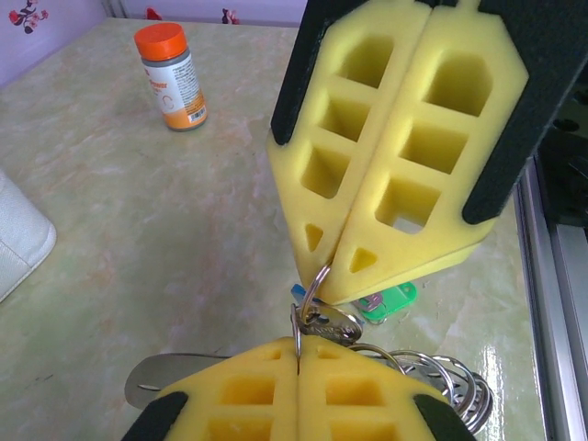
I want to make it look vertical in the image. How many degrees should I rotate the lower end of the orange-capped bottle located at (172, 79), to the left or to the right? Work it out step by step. Ends: lower (189, 129); upper (154, 24)
Result: Turn it left by 19°.
